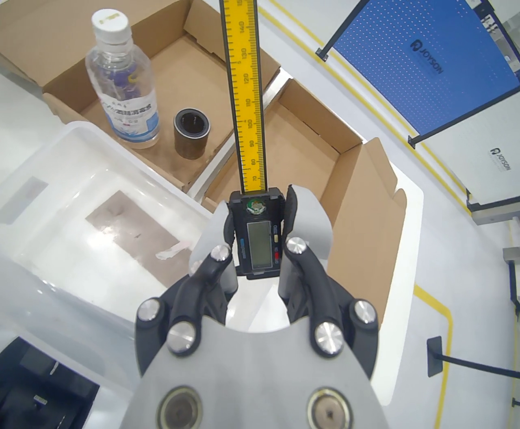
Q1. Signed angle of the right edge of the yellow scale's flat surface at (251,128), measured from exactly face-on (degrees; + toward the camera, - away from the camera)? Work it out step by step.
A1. Normal (right, down, forward): x=0.11, y=0.48, z=-0.87
Result: -4

